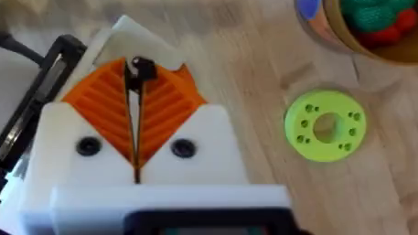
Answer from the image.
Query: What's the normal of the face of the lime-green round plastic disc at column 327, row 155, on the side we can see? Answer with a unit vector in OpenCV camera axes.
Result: x=0.22, y=0.28, z=-0.93
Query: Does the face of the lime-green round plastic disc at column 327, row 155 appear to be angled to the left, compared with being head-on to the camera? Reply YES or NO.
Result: NO
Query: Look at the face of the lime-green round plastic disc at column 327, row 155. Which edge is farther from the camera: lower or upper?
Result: Lower.
